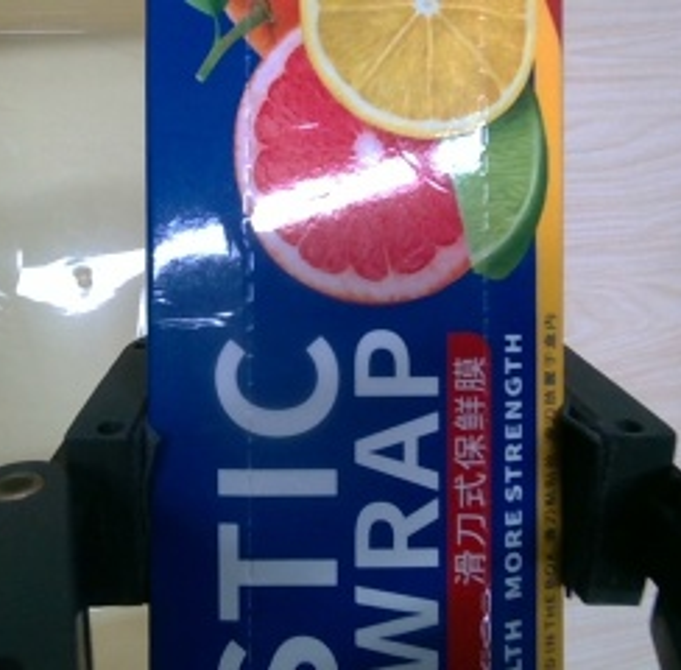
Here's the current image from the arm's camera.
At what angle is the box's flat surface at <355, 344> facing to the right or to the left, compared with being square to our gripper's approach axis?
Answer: Right by 1°.
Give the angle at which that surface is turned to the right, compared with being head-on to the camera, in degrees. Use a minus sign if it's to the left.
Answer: 8
